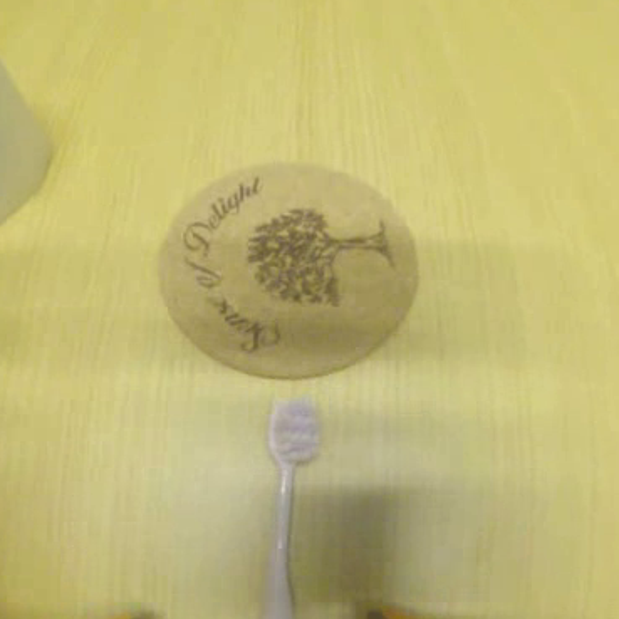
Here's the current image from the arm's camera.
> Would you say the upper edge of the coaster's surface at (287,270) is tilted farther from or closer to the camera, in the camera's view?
farther
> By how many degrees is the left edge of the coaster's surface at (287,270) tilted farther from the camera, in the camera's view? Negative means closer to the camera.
-1
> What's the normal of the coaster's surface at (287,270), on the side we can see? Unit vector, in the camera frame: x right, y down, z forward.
[0.05, -0.39, -0.92]
